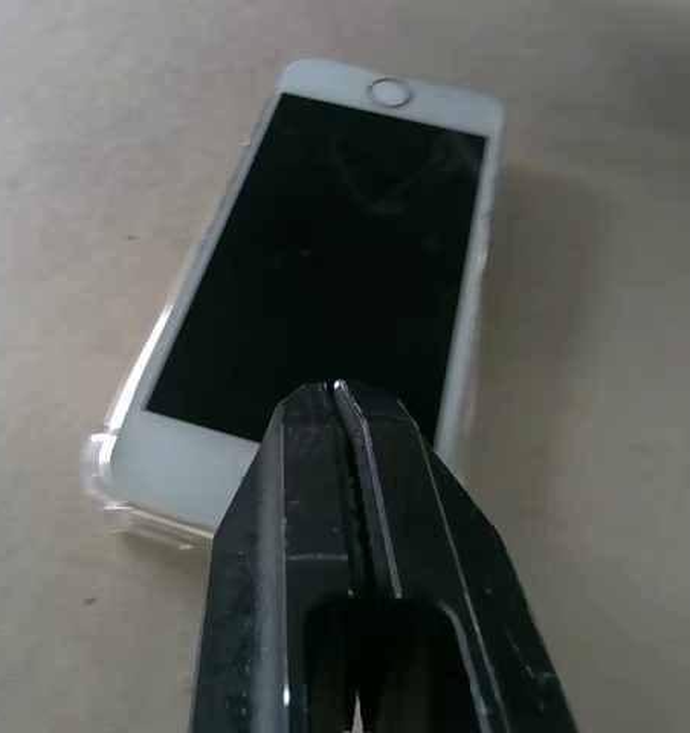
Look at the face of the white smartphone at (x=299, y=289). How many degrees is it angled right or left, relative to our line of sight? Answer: 4° right
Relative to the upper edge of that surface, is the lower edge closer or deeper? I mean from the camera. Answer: closer
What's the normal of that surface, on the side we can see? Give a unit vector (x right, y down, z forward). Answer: x=0.12, y=-0.46, z=-0.88
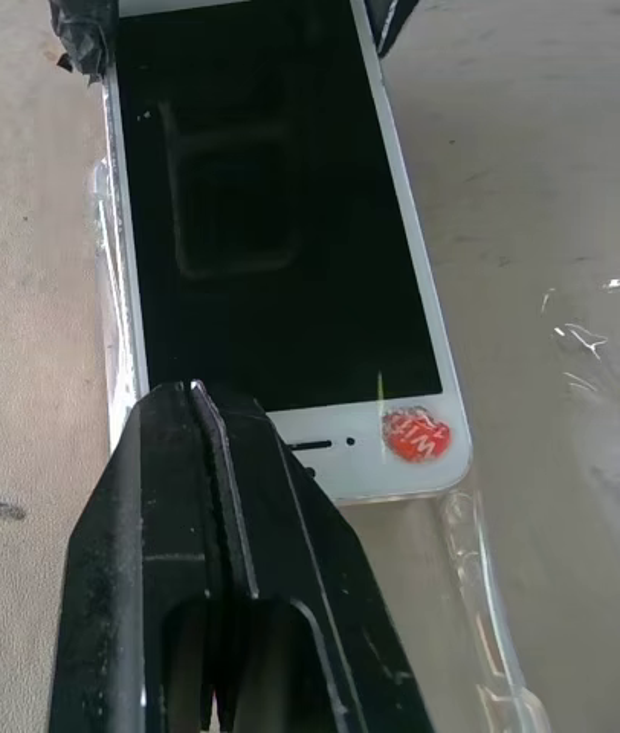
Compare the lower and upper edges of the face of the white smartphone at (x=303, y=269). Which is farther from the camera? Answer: upper
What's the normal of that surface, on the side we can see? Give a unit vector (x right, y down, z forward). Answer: x=0.15, y=-0.26, z=-0.95
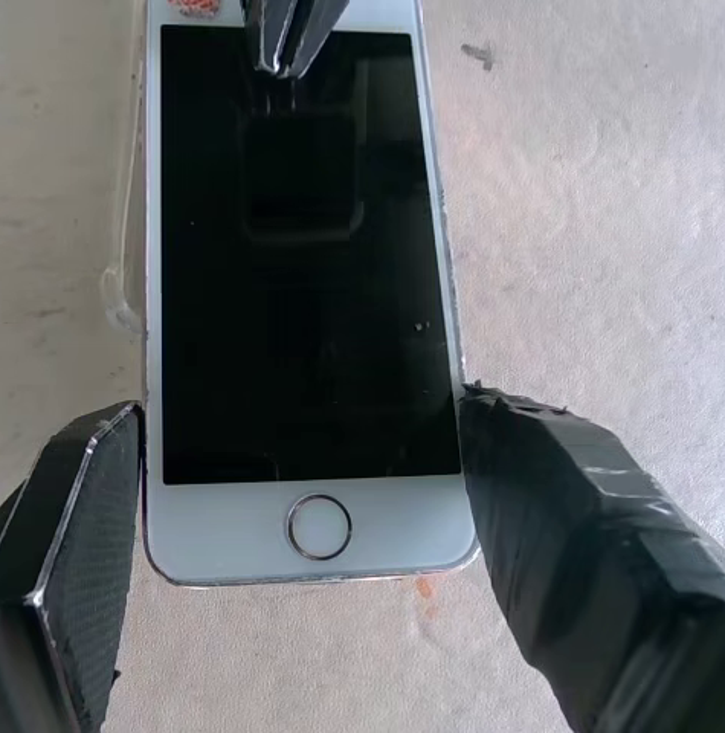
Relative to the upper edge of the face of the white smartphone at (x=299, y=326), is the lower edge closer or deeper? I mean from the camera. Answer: closer
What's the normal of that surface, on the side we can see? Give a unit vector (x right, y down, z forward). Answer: x=0.23, y=-0.21, z=-0.95
